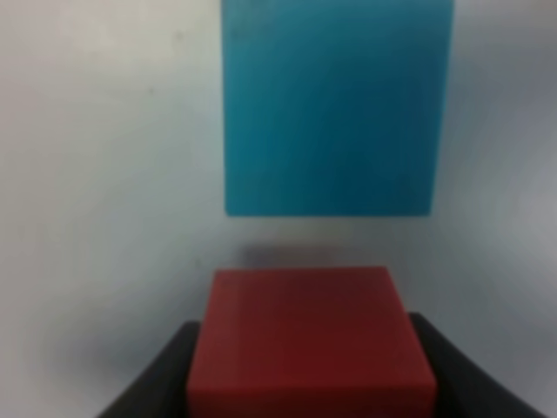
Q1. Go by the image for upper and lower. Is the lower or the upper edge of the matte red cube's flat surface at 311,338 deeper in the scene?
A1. The upper edge

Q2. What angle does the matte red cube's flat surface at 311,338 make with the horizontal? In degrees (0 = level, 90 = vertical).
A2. 82°

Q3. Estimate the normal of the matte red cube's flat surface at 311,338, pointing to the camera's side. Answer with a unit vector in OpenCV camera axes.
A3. x=0.01, y=-0.89, z=-0.45

